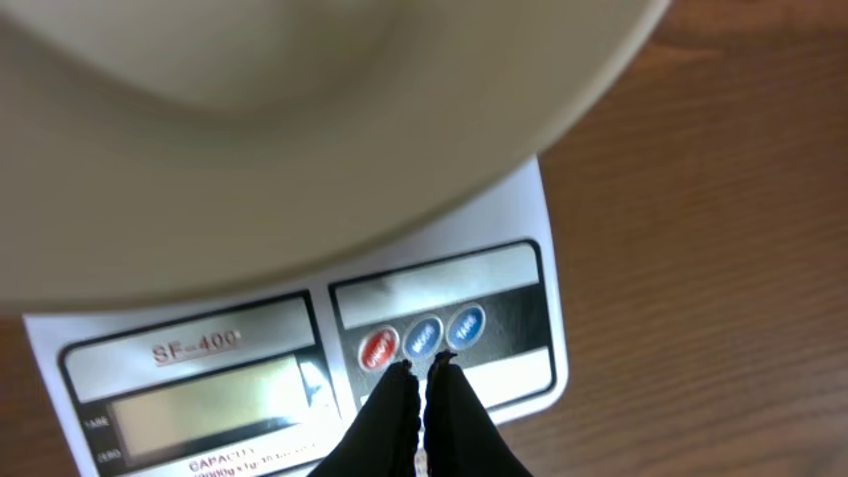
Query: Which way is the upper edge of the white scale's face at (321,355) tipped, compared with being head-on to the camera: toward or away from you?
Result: Toward
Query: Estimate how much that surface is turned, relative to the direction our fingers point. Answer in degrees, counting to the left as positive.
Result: -13
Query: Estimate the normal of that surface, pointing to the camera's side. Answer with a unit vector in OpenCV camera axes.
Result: x=0.20, y=0.11, z=-0.97
